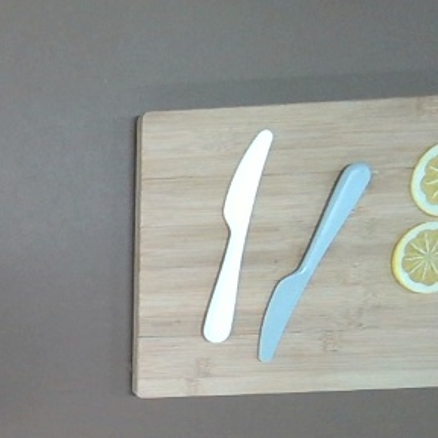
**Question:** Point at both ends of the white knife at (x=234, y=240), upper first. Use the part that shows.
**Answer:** (x=255, y=129) and (x=215, y=342)

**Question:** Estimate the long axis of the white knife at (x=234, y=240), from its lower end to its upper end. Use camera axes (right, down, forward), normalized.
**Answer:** [0.13, -0.99, 0.05]

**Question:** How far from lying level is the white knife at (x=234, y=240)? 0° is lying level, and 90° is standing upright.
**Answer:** 0°

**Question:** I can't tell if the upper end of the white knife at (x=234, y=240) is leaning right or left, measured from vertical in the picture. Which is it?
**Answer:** Right

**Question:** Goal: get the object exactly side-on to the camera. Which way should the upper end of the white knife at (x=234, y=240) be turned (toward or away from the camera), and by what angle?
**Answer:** Turn it toward the camera by 1°

